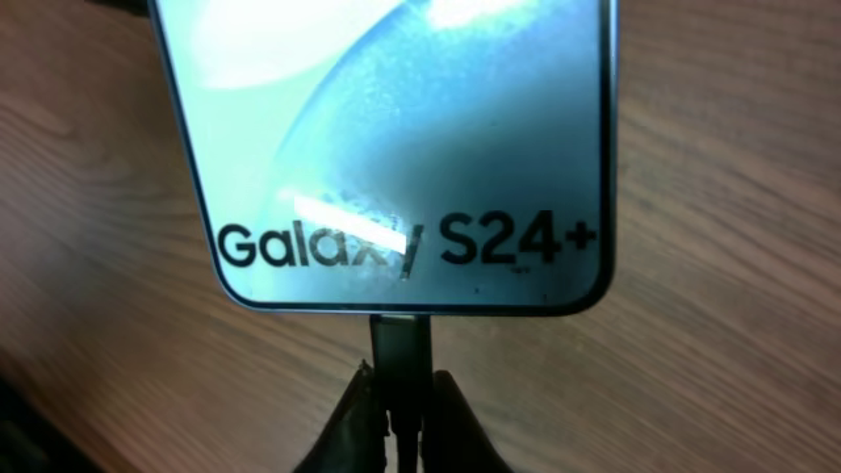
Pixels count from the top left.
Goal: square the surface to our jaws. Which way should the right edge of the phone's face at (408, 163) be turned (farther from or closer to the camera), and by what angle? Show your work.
Normal (right, down, forward): (-0.18, 0.28, -0.94)
Line between the fingertips: (1.00, 0.01, 0.00)
Result: turn it farther from the camera by 11°
